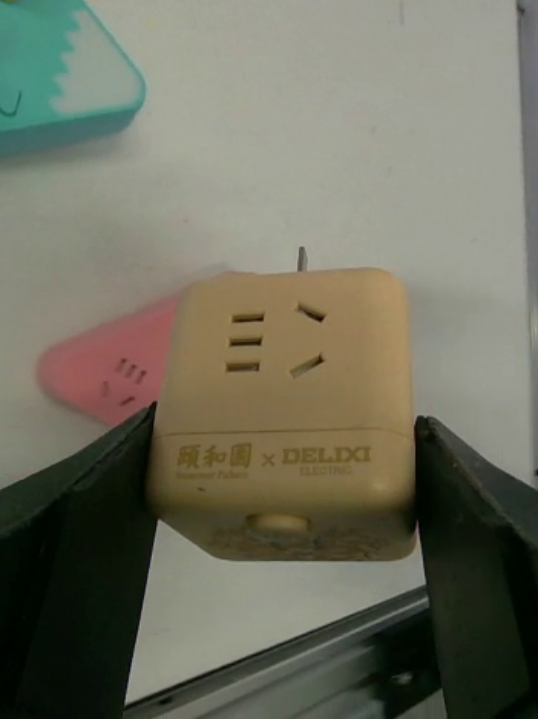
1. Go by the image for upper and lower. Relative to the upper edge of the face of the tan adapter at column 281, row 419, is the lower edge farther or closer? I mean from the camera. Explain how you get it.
Normal (right, down, forward): x=-0.20, y=-0.54, z=-0.82
Result: closer
